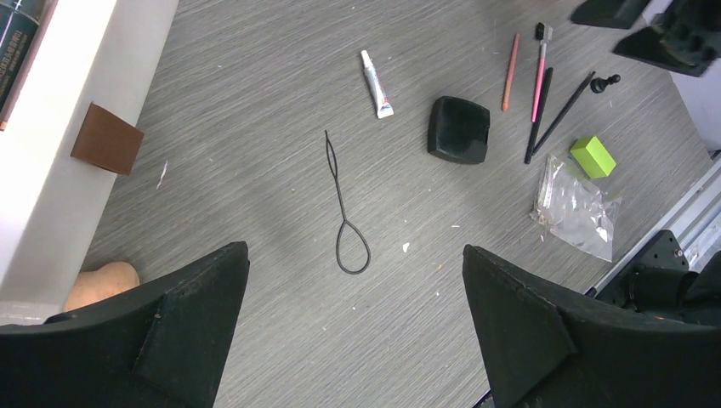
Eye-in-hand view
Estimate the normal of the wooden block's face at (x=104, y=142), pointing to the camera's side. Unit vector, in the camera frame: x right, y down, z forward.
(0.98, 0.18, 0.05)
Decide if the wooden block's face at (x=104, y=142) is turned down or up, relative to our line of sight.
down
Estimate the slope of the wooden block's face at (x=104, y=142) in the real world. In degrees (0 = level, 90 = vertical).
75°
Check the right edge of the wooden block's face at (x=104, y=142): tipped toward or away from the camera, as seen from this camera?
away from the camera
